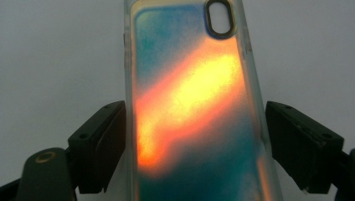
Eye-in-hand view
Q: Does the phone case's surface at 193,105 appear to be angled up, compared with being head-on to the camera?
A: yes
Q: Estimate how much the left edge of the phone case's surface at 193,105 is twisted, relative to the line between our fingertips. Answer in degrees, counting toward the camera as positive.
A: 1
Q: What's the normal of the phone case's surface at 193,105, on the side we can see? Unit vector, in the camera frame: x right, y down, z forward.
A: [0.02, -0.26, -0.97]
